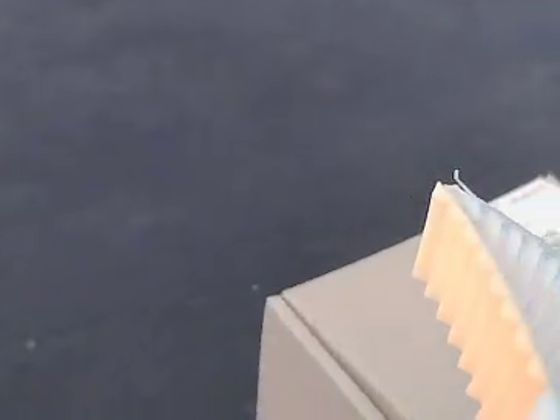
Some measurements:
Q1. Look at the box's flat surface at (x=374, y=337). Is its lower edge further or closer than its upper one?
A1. Closer.

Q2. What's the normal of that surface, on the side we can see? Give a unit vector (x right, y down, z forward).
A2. (0.03, -0.79, -0.61)

